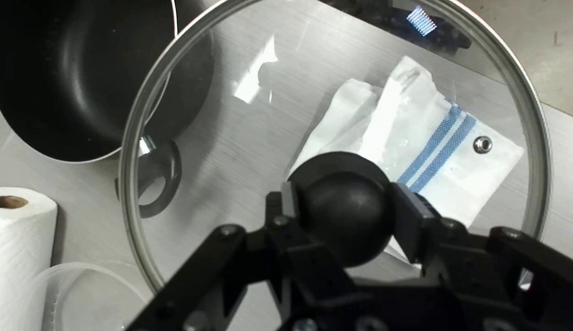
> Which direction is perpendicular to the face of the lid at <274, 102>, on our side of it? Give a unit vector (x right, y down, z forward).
(-0.27, 0.06, -0.96)
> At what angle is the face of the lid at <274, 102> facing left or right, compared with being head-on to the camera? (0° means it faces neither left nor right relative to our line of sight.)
Left by 18 degrees
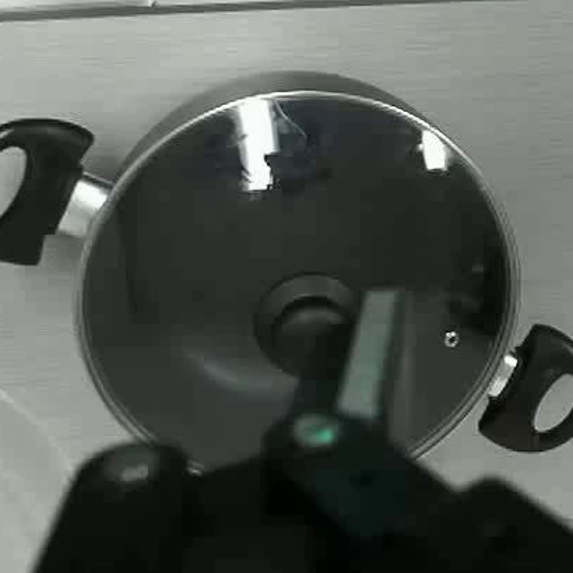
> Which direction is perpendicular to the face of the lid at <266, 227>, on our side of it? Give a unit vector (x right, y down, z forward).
(0.02, 0.37, -0.93)
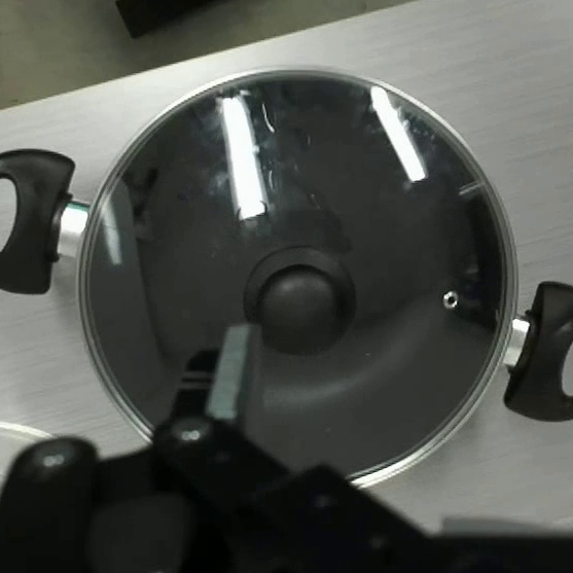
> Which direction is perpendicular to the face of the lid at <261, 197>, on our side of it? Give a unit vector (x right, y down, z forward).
(-0.03, 0.18, -0.98)
